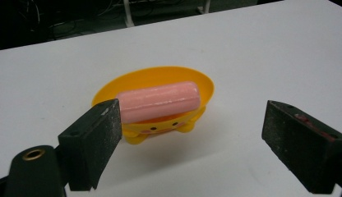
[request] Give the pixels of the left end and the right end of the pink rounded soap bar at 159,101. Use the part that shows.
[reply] 118,109 and 199,94
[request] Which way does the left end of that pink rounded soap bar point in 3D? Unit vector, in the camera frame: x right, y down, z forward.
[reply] (-0.97, 0.17, -0.16)
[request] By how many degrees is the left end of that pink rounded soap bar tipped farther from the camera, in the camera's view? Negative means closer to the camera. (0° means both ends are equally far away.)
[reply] -6
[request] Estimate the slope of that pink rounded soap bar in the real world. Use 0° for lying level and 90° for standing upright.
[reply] 1 degree
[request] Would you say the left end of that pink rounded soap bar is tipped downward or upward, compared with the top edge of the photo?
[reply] downward
